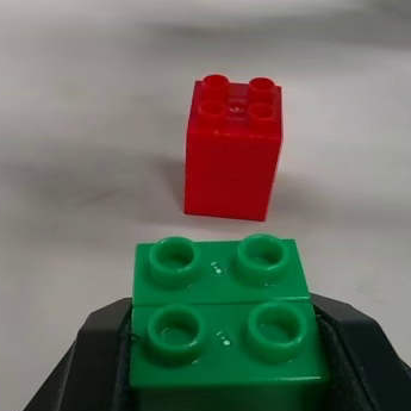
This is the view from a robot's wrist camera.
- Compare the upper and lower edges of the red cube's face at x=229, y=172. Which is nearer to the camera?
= upper
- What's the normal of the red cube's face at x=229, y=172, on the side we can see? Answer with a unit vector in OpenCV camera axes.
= (-0.06, 0.58, -0.81)
